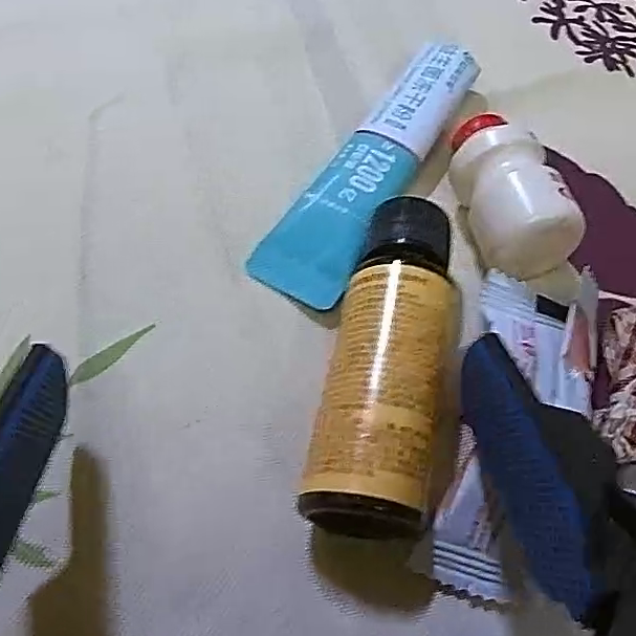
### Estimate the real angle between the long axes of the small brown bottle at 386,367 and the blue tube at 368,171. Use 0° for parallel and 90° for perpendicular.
23°

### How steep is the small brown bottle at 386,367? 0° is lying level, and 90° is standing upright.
2°

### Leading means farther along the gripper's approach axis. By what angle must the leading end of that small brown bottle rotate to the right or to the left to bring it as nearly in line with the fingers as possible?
turn it 18° left

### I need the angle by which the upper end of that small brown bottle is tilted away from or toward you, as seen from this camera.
30° away

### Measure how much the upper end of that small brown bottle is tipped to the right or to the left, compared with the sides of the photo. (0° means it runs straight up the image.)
10° right

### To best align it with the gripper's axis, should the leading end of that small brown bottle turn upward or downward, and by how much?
turn it 33° down

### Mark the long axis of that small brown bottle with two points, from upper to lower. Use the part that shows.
413,196 and 352,536

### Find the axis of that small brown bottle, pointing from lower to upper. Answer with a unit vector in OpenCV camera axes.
(0.21, -0.84, 0.51)

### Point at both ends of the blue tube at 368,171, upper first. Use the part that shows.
459,46 and 275,294

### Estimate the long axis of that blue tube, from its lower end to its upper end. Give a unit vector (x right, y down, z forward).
(0.55, -0.77, 0.33)

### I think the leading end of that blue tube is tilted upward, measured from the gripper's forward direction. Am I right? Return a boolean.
true

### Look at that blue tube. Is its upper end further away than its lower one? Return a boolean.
true

